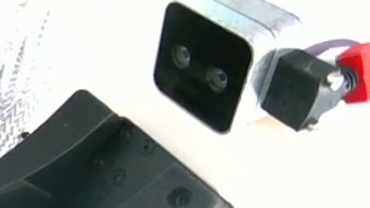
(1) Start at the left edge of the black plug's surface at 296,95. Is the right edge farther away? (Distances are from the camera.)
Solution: nope
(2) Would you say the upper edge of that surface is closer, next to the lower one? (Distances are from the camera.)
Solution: yep
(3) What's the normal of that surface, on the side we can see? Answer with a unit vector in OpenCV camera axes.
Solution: x=-0.58, y=0.45, z=-0.68
